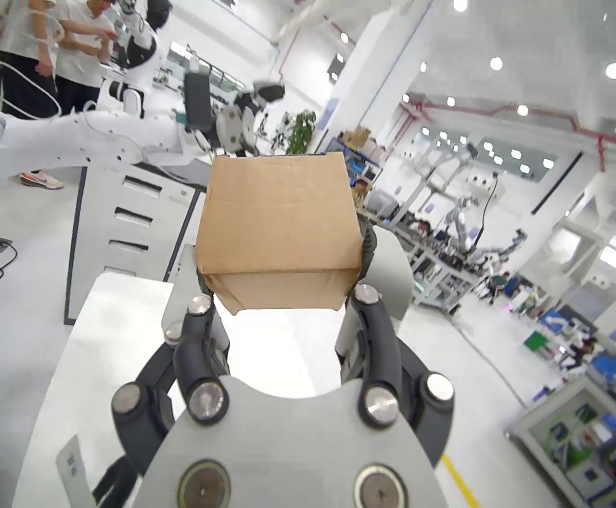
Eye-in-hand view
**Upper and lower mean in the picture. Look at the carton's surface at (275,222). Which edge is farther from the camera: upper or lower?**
The upper edge

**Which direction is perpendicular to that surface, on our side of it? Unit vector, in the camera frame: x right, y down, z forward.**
(0.02, -0.39, -0.92)

